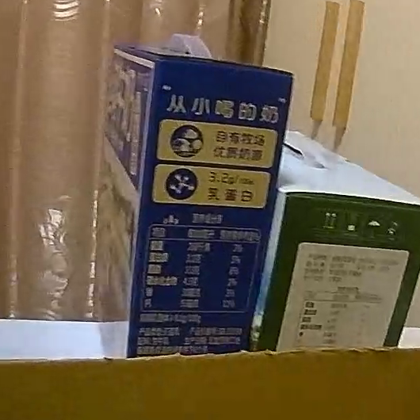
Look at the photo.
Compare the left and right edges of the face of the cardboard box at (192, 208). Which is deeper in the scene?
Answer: the right edge
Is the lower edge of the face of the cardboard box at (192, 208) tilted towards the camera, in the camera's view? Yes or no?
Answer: no
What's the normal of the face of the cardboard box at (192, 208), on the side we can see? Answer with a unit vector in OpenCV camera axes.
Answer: x=0.26, y=0.30, z=-0.92
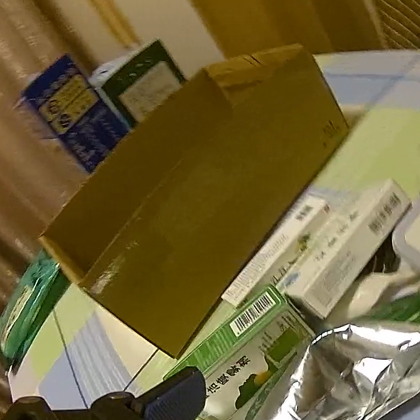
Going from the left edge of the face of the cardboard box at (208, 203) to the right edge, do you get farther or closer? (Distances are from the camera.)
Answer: farther
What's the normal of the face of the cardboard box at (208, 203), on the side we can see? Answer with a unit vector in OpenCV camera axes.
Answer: x=0.56, y=0.09, z=-0.83
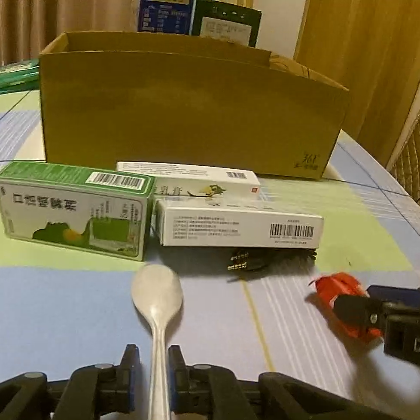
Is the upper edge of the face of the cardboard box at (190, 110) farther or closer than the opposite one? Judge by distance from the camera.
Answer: closer
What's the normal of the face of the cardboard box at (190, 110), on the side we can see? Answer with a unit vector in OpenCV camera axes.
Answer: x=0.28, y=0.61, z=-0.74
